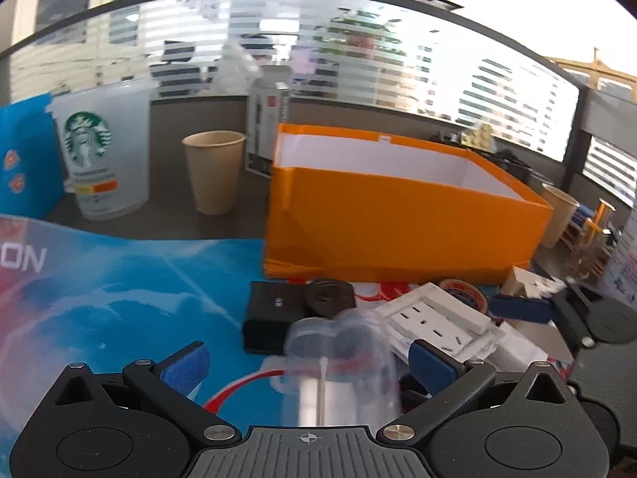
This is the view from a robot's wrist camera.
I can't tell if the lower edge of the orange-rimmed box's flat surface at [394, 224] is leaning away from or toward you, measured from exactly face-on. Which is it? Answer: away
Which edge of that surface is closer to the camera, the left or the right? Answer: left
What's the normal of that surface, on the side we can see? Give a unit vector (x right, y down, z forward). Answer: x=0.07, y=0.50, z=-0.86
